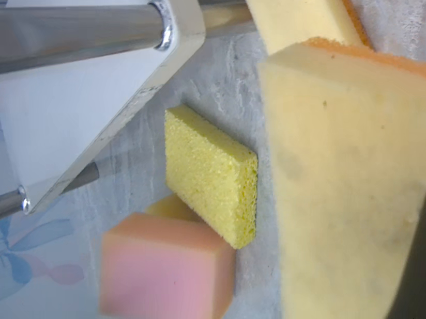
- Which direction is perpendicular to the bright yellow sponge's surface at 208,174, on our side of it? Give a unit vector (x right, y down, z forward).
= (-0.86, 0.31, -0.40)
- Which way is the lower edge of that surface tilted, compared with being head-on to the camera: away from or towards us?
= away
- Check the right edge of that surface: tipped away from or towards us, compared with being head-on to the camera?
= towards
